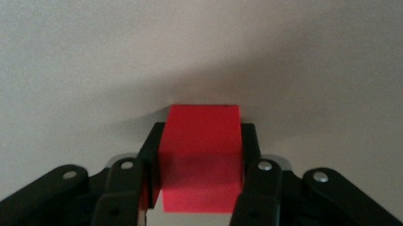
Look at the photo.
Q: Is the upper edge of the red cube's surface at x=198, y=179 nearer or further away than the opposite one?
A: Nearer
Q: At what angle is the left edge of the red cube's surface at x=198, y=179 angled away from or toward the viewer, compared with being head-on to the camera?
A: 6 degrees away from the viewer
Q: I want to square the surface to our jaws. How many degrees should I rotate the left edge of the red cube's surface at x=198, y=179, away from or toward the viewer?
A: Turn it 1 degree toward the viewer
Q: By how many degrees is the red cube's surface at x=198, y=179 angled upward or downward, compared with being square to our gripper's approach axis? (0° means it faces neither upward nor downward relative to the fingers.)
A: 8 degrees downward
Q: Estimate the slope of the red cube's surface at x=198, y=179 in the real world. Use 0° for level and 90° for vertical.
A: 7 degrees
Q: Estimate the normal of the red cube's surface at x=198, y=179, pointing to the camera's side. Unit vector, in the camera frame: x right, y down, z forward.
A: x=-0.08, y=0.45, z=-0.89
